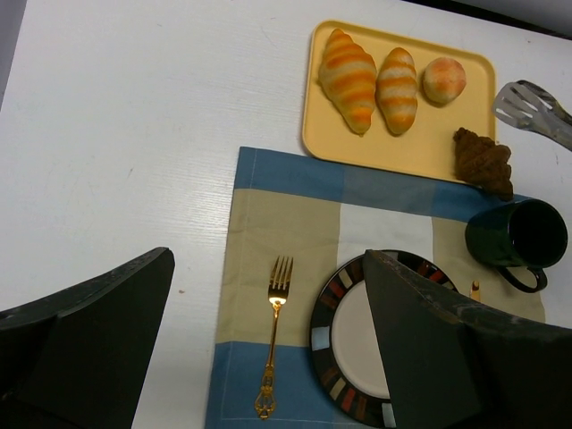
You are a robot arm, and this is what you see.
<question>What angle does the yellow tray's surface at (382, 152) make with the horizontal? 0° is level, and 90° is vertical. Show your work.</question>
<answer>Normal (right, down, forward): (0.19, -0.16, -0.97)
Up: (0.18, -0.17, -0.97)
Result: 1 degree</answer>
